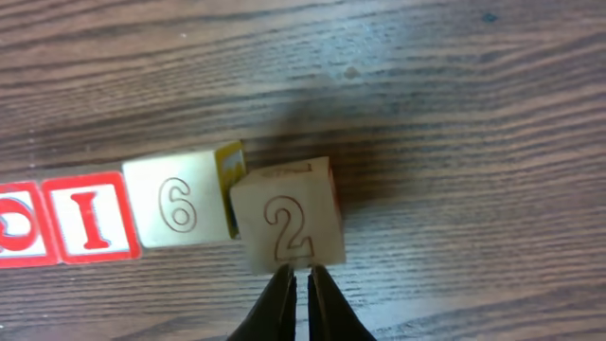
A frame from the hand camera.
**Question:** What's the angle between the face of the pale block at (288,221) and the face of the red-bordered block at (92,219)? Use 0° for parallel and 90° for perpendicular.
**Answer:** 3 degrees

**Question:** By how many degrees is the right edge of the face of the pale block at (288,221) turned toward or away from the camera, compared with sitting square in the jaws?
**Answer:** toward the camera by 4 degrees

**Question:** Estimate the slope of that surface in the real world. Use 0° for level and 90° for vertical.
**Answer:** 4 degrees

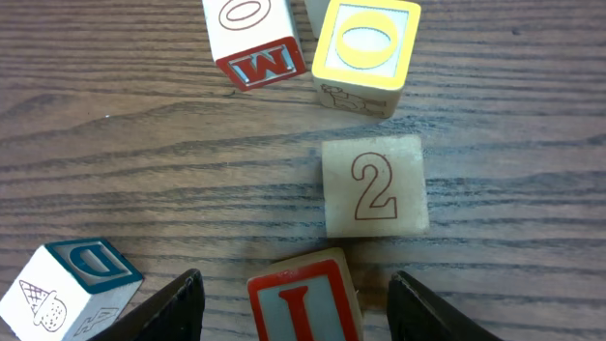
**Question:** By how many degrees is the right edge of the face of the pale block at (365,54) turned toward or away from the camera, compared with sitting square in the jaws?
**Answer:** toward the camera by 11 degrees

